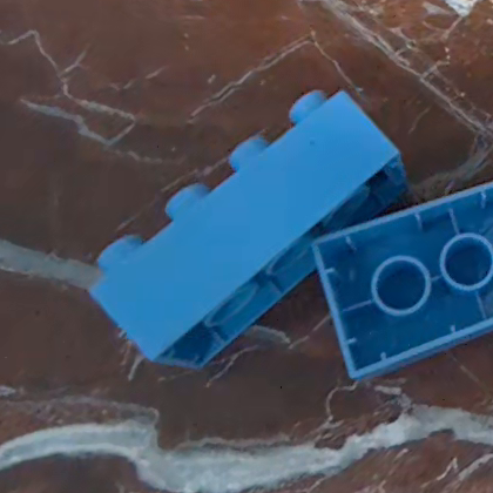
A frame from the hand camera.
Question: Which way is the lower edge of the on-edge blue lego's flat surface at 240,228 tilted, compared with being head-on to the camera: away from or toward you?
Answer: toward me

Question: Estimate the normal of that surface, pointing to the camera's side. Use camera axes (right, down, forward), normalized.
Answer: [-0.24, -0.19, -0.95]

